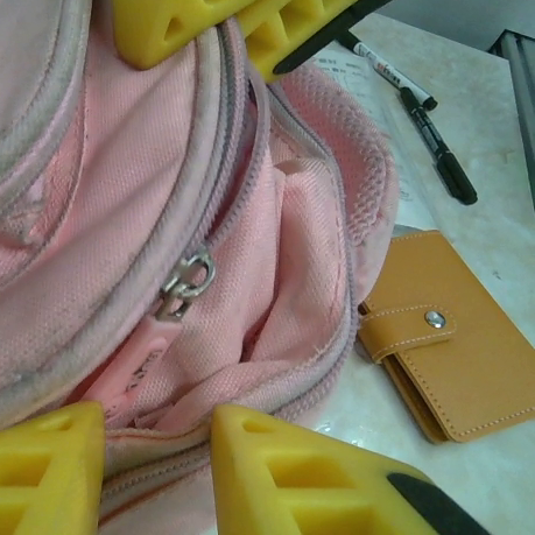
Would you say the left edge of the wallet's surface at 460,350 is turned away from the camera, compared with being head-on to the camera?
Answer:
No
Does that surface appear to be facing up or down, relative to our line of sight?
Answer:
Up
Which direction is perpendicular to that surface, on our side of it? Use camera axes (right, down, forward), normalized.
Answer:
[0.32, -0.59, -0.74]
